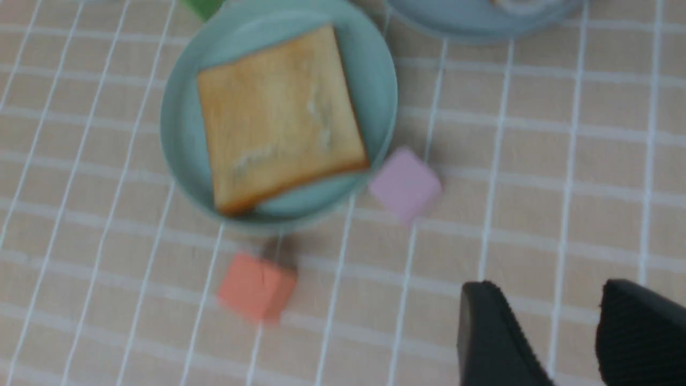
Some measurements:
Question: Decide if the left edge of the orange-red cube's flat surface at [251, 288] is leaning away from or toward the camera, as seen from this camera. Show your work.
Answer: Normal (right, down, forward): [-0.23, -0.20, -0.95]
Result: away

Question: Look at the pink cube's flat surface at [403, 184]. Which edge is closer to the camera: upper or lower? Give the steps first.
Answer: Normal (right, down, forward): [-0.22, -0.25, -0.94]
Result: lower

